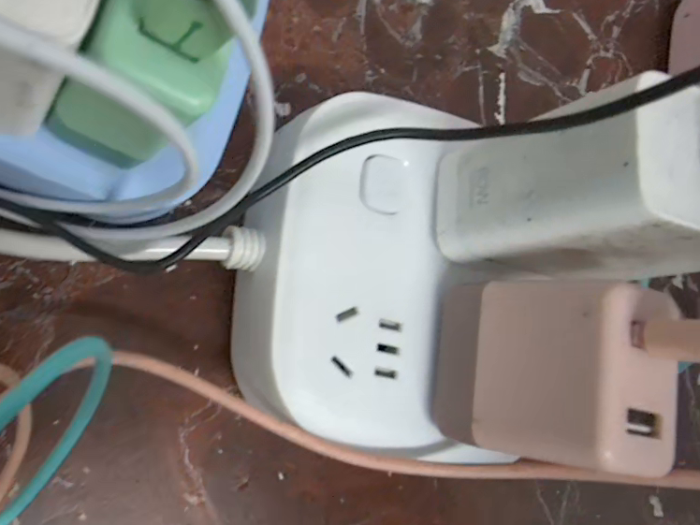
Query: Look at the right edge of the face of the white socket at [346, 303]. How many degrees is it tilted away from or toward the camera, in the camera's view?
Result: away from the camera by 33°
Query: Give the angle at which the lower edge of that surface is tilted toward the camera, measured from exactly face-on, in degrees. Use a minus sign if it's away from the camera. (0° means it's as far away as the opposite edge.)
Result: 2
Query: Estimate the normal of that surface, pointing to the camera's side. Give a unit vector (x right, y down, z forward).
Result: x=0.55, y=-0.08, z=-0.83
